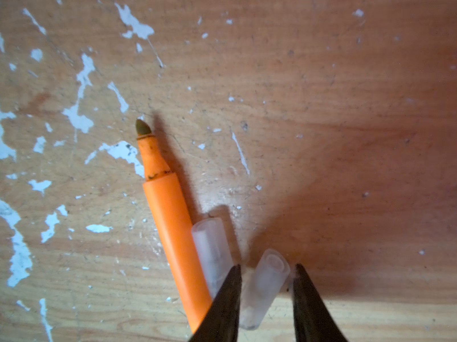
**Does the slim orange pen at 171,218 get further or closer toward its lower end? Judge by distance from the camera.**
Further

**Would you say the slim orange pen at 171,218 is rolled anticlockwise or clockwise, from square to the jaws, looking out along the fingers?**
Anticlockwise

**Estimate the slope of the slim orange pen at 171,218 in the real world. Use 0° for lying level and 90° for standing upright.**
3 degrees

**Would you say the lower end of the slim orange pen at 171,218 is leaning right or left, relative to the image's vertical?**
Right

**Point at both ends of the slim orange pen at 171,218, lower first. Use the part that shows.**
203,325 and 141,119

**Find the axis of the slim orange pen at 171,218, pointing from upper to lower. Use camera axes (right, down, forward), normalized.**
x=0.27, y=0.96, z=0.08

